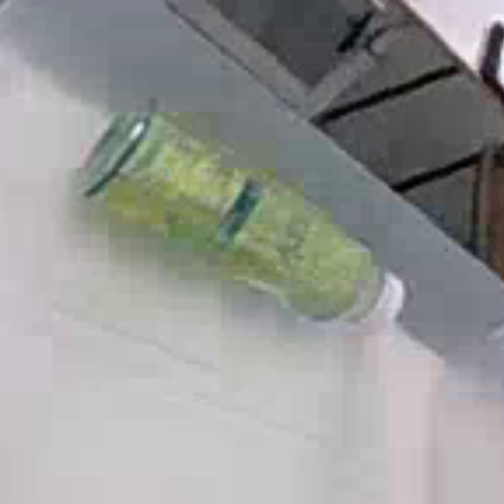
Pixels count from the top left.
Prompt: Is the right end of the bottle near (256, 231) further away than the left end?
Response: yes

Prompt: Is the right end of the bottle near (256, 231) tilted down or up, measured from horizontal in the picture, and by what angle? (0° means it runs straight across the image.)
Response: down by 30°

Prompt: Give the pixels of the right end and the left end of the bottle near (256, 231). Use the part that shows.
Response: (396, 311) and (100, 140)

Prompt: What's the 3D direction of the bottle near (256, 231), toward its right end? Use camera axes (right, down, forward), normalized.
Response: [0.80, 0.47, 0.38]

